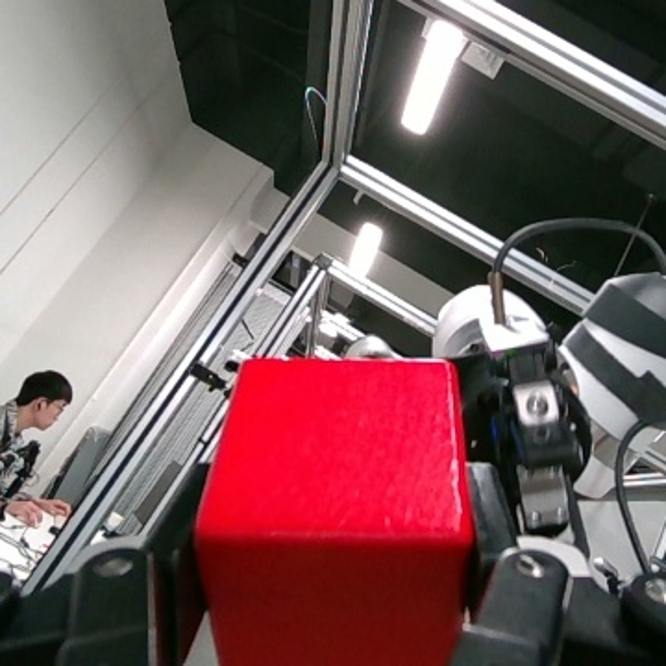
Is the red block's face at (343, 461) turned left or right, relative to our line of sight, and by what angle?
0°
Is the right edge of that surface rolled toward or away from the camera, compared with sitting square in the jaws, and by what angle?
away from the camera by 3°
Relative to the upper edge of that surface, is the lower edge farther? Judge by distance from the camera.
no
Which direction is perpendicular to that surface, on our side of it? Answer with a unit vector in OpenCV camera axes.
(0.00, -0.79, -0.61)
